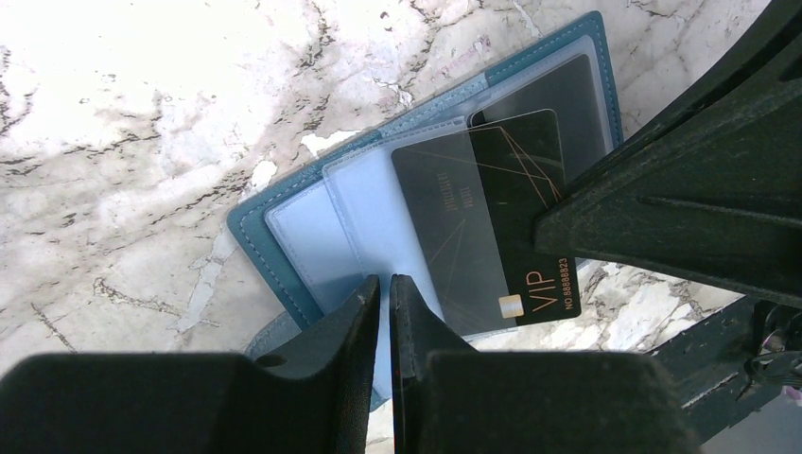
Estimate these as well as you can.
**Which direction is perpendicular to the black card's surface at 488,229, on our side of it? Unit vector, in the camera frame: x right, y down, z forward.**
(-0.12, 0.42, -0.90)

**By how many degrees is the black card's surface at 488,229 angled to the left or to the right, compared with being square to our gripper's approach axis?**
8° to the left

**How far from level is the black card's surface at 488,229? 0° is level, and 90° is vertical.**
30°

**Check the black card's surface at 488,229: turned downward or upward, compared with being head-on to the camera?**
Downward

